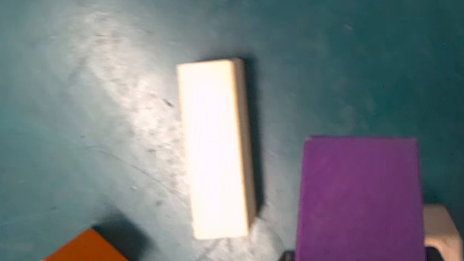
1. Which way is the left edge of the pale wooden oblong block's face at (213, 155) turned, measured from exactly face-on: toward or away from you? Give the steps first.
Normal (right, down, forward): [-0.31, 0.19, -0.93]
Result: Away
